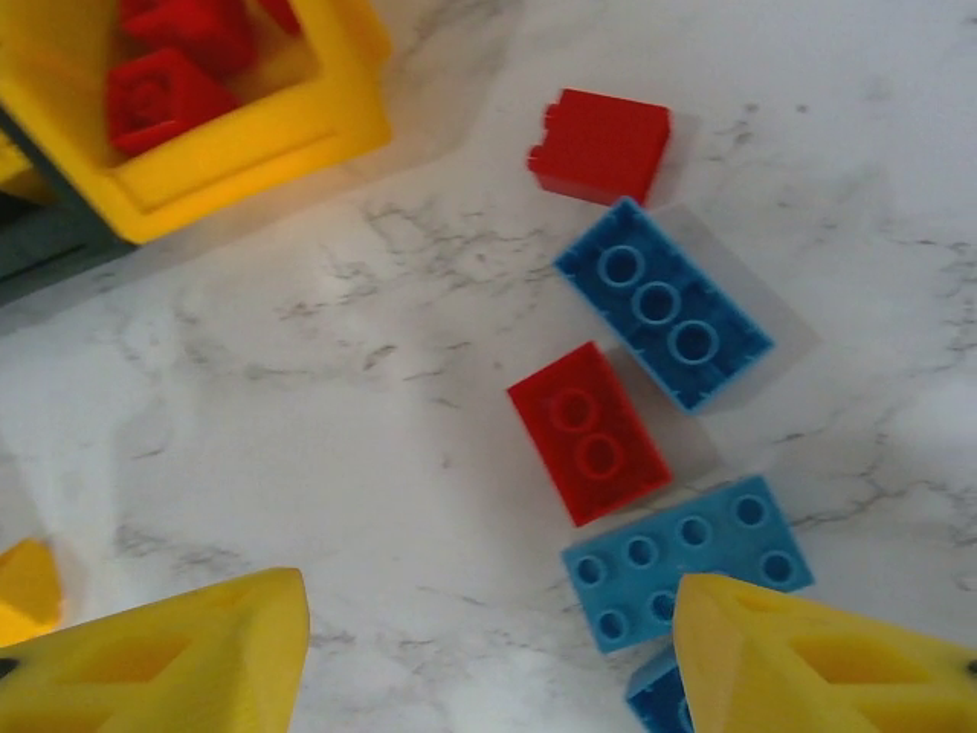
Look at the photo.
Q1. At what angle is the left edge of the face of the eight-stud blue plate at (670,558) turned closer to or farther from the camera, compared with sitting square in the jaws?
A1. 18 degrees farther

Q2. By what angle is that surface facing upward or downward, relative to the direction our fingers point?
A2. 31 degrees up

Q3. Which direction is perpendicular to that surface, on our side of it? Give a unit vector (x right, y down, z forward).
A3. [-0.32, -0.11, -0.94]

